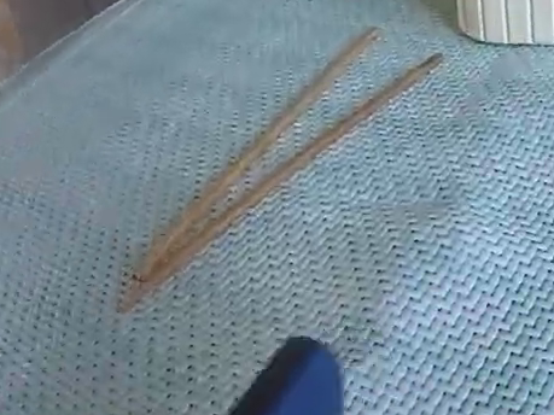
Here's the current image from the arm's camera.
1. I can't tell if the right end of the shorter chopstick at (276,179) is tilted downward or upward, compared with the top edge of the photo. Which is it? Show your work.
Ends: right (440,55); left (120,309)
Result: up
